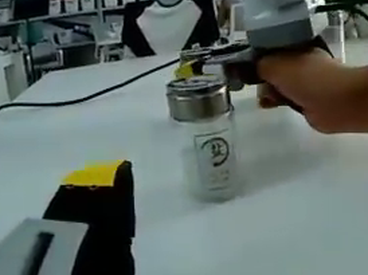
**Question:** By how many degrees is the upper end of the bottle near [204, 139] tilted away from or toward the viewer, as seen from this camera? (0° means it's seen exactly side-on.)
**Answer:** toward the viewer by 23 degrees

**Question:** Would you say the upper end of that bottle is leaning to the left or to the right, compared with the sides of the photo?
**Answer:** to the left

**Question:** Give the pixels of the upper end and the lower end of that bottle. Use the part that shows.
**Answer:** [193, 76] and [218, 201]

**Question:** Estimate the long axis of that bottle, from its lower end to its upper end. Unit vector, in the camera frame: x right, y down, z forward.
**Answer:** x=-0.18, y=-0.92, z=-0.35

